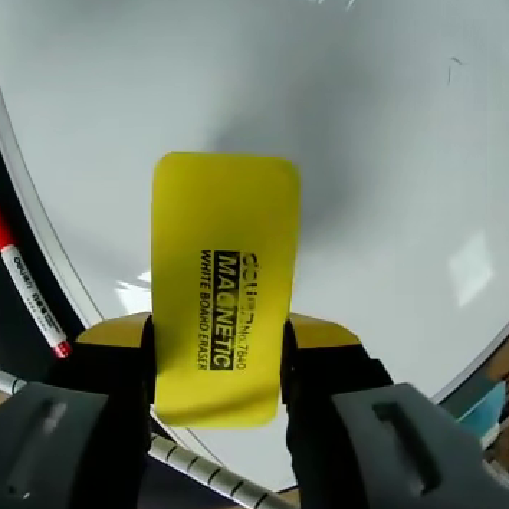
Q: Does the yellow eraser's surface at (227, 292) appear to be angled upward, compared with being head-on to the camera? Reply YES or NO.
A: NO
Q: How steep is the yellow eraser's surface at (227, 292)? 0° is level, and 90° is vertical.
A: 4°
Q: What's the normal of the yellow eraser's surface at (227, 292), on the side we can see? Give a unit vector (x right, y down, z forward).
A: [0.15, 0.16, -0.98]
